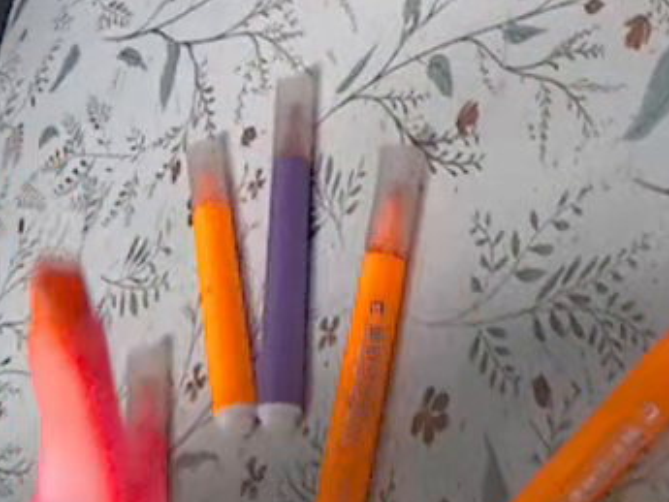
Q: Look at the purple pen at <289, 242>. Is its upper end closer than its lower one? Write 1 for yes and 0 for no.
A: 0
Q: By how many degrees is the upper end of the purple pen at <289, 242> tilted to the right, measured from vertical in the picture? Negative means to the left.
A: 2
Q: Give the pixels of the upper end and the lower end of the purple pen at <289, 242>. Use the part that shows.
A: <296, 72> and <282, 421>
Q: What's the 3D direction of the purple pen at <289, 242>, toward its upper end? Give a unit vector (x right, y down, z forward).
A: [0.00, -0.89, 0.46]
